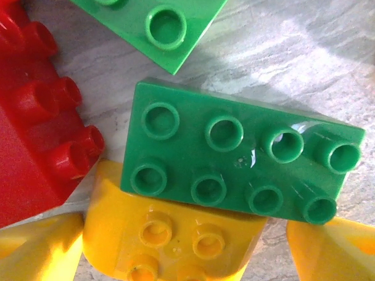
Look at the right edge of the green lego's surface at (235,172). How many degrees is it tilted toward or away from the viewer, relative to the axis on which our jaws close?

away from the viewer by 2 degrees

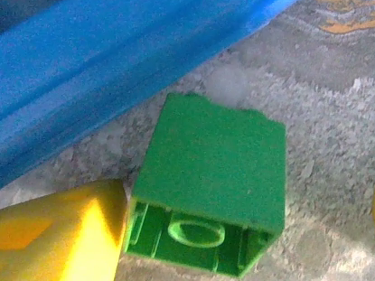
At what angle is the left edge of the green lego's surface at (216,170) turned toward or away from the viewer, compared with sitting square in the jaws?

toward the viewer by 18 degrees

